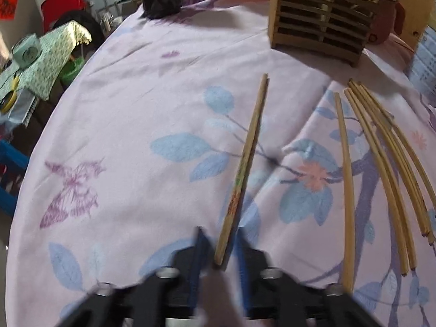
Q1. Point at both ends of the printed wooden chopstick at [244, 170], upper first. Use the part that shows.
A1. [266, 74] and [218, 266]

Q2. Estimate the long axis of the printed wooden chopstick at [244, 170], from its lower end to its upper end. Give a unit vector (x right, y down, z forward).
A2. x=0.27, y=-0.82, z=0.50

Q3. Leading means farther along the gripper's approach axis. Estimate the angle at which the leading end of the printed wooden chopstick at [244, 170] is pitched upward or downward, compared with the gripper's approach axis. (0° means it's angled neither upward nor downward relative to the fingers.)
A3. 48 deg up

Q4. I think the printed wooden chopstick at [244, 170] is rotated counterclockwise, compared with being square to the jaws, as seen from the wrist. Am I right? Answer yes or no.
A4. no

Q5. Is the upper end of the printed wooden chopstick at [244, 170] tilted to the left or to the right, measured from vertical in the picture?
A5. right

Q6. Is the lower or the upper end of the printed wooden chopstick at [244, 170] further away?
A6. upper

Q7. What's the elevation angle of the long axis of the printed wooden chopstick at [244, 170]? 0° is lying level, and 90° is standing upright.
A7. 0 deg

